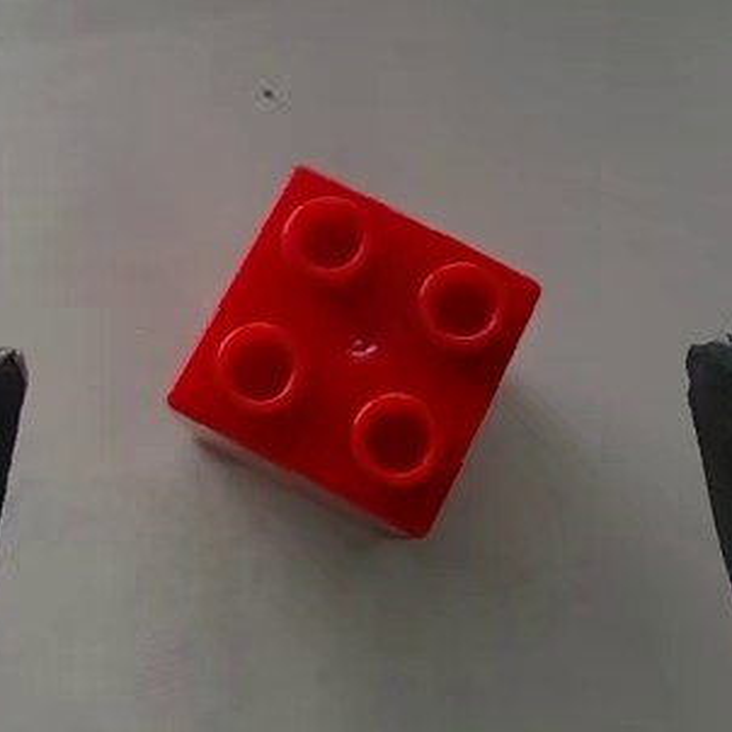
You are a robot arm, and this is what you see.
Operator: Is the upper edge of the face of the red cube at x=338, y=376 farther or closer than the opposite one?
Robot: Farther
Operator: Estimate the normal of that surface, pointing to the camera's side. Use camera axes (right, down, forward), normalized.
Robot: (0.03, -0.15, -0.99)
